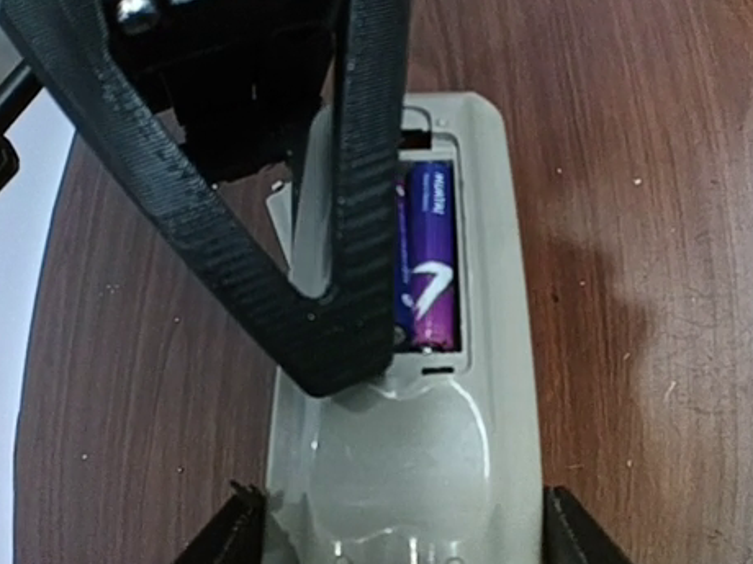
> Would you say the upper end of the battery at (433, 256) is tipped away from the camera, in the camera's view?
yes
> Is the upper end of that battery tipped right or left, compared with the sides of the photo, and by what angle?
2° left
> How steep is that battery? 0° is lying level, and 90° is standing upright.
9°
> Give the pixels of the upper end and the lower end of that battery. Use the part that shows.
(429, 162) and (436, 351)
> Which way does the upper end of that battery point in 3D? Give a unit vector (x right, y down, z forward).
(0.02, -0.90, 0.43)
